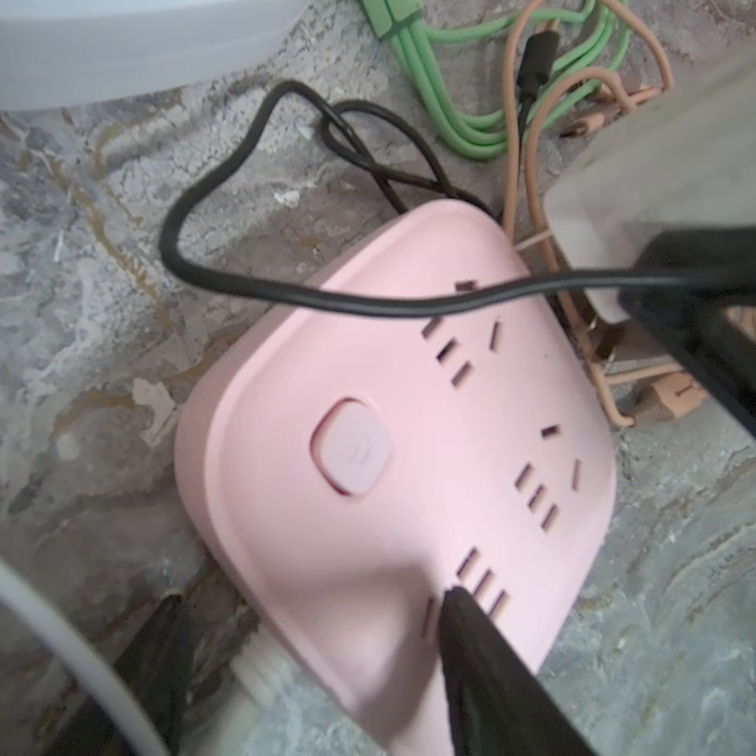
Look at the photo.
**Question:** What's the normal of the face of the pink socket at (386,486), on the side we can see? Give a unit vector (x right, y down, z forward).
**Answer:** (0.55, -0.05, -0.84)

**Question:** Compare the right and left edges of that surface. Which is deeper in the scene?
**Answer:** right

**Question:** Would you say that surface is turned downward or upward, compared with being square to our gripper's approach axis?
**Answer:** up

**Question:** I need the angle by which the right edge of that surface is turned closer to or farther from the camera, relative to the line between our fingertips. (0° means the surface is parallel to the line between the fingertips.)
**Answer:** 25° farther

